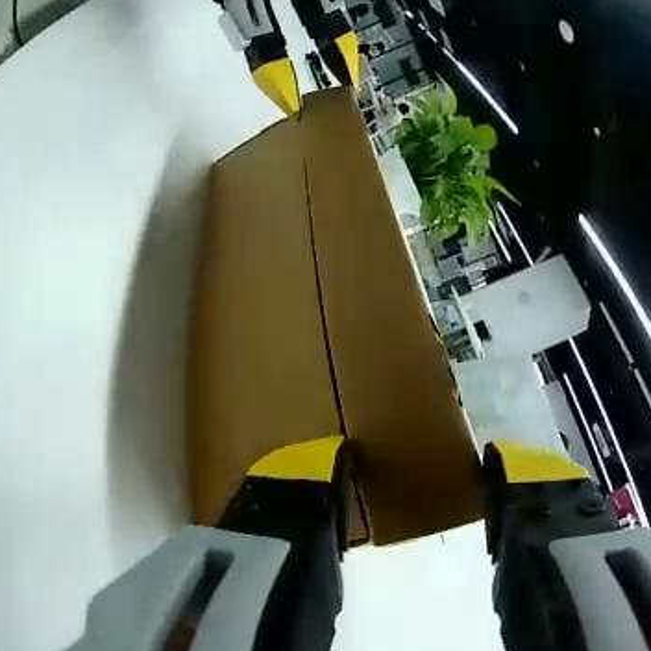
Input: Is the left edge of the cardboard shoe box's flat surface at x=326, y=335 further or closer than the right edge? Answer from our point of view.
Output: Further.
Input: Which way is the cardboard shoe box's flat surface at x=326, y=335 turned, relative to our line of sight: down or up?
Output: Up.
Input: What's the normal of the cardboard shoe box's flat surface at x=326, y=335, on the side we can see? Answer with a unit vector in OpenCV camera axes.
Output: x=-0.56, y=-0.39, z=-0.73
